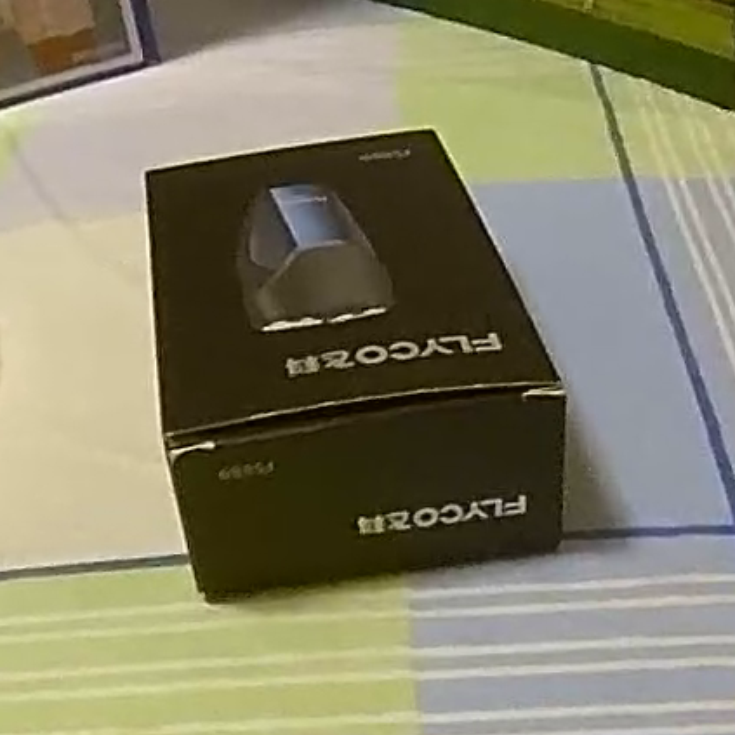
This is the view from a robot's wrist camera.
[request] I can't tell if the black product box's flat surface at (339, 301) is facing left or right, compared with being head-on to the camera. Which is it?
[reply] Left.
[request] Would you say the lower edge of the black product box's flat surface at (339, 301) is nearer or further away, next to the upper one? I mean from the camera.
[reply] Nearer.
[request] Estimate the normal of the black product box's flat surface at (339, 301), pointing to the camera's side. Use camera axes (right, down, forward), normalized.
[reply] x=-0.08, y=-0.82, z=-0.56
